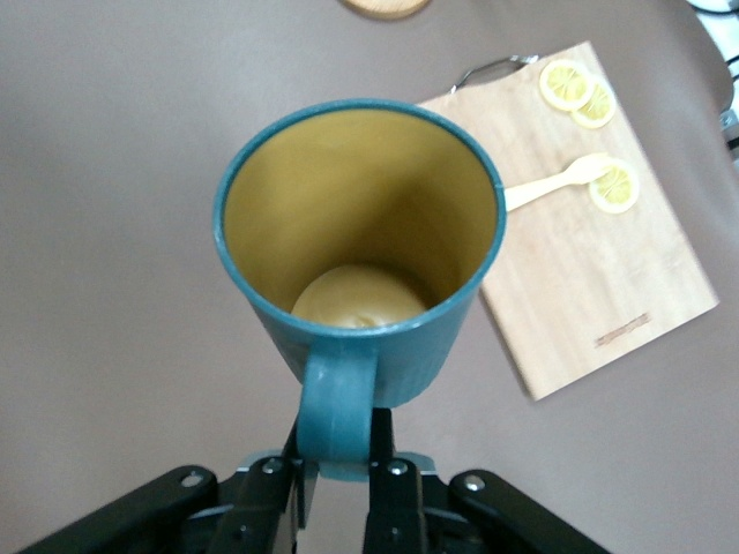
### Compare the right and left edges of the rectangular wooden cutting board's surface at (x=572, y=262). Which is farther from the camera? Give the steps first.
Normal (right, down, forward): x=0.12, y=-0.12, z=-0.99
Result: right

